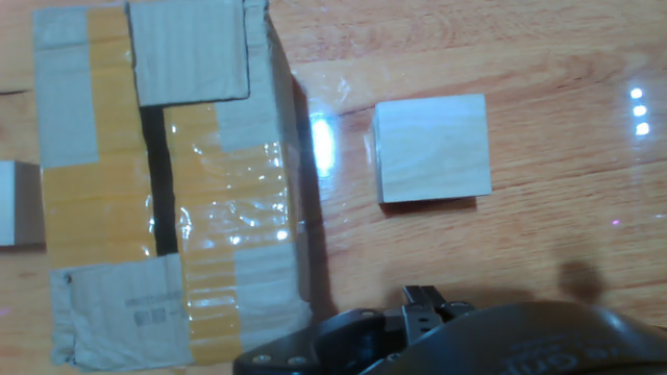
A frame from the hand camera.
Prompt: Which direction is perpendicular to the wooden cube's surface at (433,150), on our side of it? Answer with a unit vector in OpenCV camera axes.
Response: (0.00, -0.04, -1.00)

